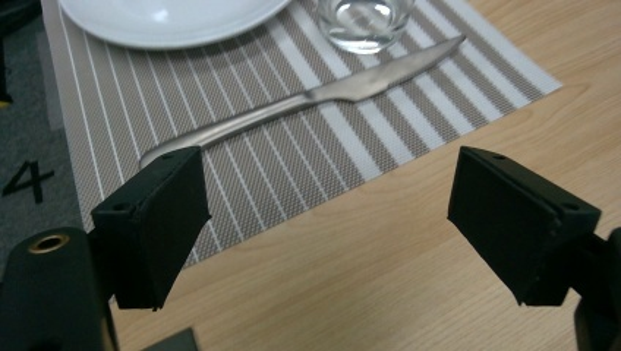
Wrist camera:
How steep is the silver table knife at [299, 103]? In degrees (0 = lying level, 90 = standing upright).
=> 0°
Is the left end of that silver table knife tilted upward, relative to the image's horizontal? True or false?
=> false
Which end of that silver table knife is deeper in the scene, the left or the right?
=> right
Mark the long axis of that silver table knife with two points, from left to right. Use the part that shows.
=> [136, 157] and [467, 49]
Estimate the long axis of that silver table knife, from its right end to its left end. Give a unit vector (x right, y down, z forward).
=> [-0.93, 0.34, -0.14]
